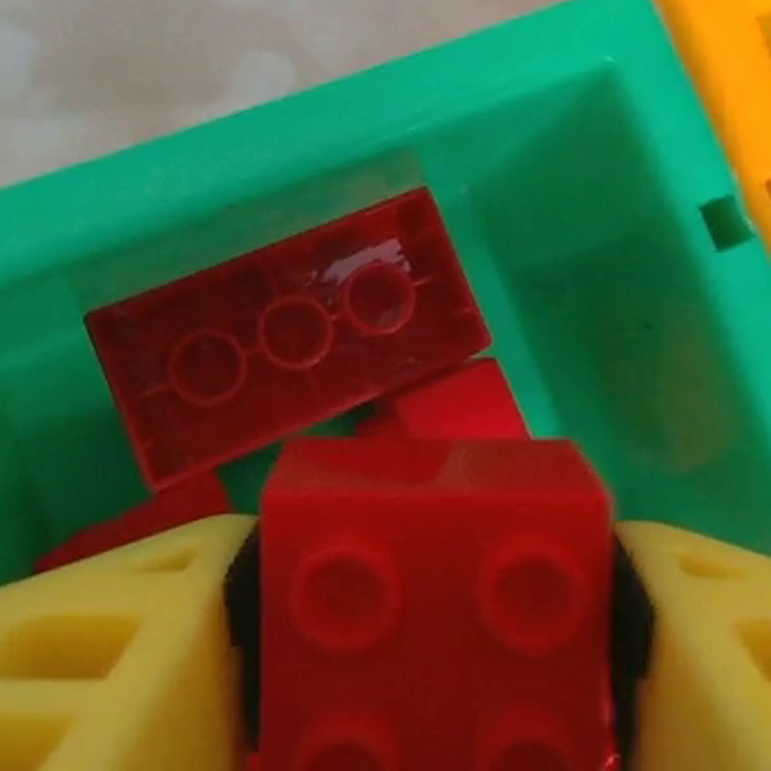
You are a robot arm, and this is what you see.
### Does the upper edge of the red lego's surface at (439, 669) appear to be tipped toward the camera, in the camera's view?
yes

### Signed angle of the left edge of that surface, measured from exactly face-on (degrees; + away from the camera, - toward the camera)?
-3

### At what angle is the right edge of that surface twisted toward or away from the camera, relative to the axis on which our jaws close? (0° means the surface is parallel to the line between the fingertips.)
away by 3°

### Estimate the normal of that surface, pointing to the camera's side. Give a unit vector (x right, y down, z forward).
(0.00, 0.18, -0.98)

